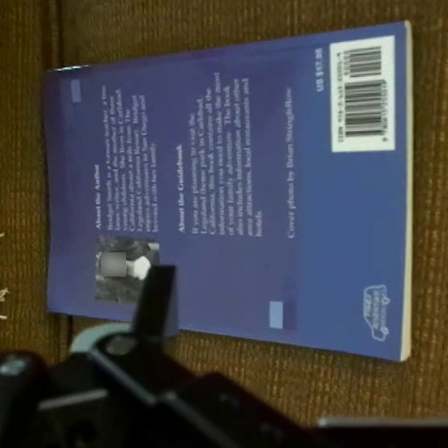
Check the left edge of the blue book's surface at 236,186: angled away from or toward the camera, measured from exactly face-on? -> Away from the camera
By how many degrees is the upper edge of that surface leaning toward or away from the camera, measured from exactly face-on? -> Toward the camera by 3 deg
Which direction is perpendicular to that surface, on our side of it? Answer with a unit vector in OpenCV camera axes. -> x=-0.48, y=0.10, z=-0.87
